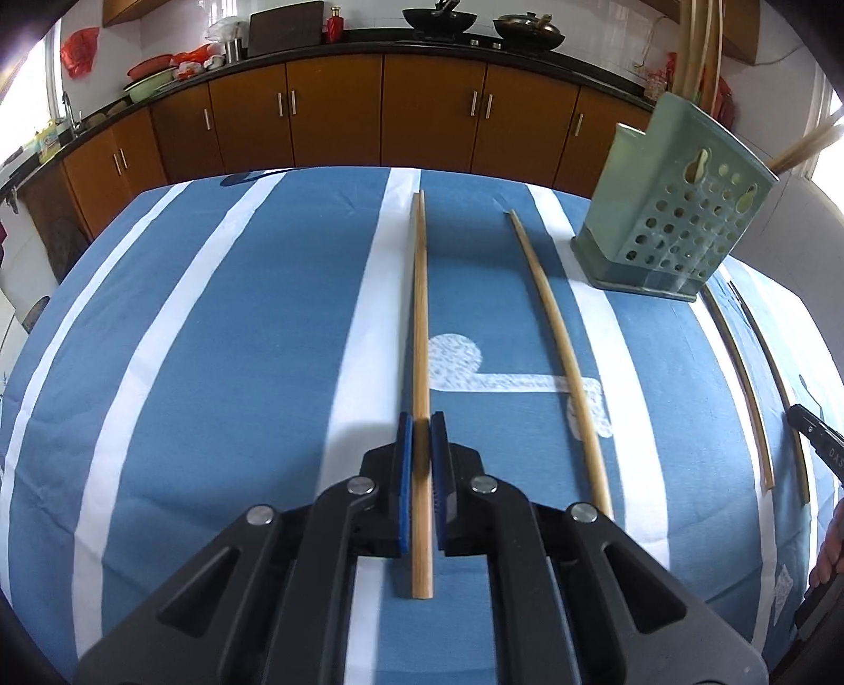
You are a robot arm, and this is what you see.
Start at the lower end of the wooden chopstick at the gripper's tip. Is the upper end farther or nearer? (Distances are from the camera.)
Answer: Farther.
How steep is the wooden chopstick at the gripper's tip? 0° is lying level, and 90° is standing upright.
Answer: 1°.
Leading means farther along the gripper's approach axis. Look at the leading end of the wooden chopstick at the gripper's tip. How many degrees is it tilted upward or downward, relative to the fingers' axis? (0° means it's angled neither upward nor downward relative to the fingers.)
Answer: Up by 37°.
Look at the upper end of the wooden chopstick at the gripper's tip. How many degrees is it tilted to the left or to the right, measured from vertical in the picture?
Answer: 0°.
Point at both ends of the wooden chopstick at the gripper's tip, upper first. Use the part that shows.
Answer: (419, 191) and (422, 598)
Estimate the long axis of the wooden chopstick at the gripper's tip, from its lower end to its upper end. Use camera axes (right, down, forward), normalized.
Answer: (-0.01, -0.79, 0.61)
